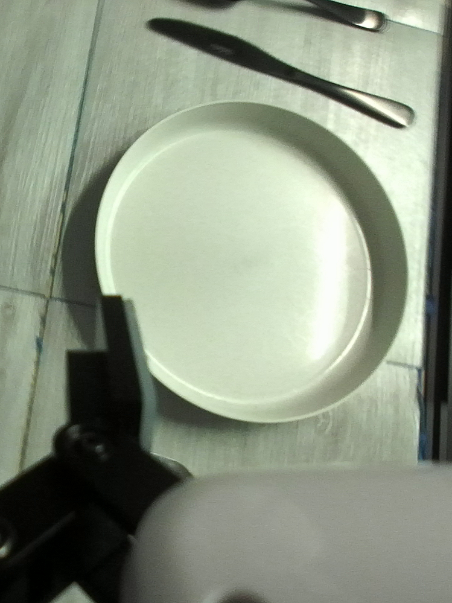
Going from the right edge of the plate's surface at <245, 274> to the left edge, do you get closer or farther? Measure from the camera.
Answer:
Closer.
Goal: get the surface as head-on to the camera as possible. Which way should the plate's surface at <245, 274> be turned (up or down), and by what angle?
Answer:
Turn it 16 degrees down.
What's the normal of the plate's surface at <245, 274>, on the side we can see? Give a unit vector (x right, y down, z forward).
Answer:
[0.40, -0.21, -0.89]
